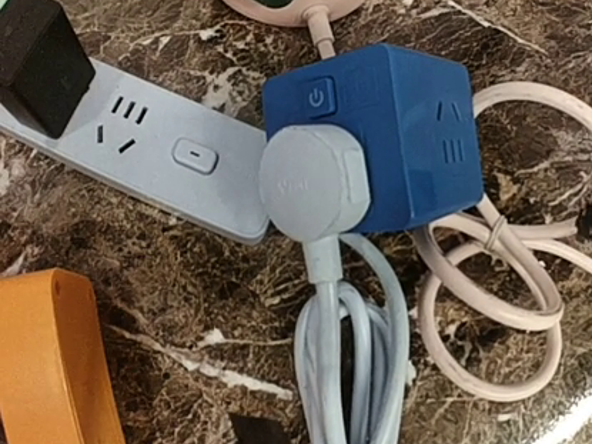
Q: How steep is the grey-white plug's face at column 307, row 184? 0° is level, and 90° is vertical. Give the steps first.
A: Normal (right, down, forward): x=-0.54, y=0.15, z=-0.83
Up: x=0.08, y=-0.21, z=-0.97
Result: 43°
